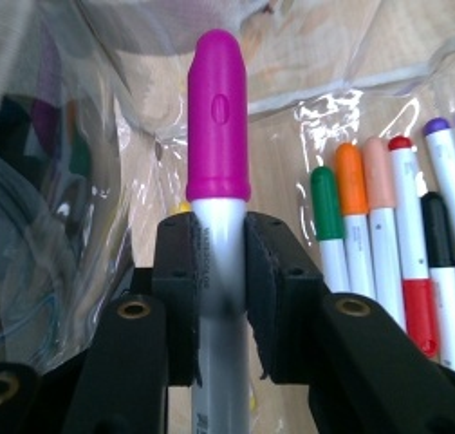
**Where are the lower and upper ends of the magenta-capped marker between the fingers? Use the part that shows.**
column 217, row 199 and column 222, row 29

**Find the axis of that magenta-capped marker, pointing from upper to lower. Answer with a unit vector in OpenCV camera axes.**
[-0.03, 0.99, -0.10]

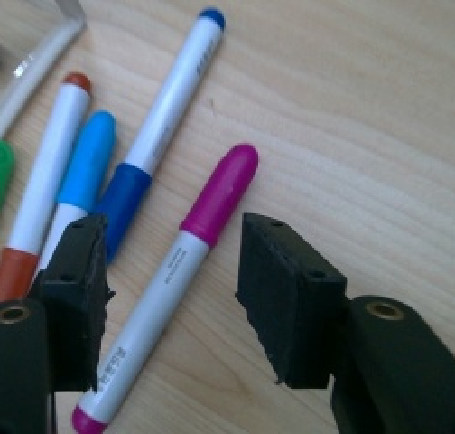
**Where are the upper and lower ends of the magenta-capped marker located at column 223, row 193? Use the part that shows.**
column 252, row 146 and column 195, row 237

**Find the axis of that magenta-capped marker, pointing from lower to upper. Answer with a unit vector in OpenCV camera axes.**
[0.50, -0.83, 0.23]

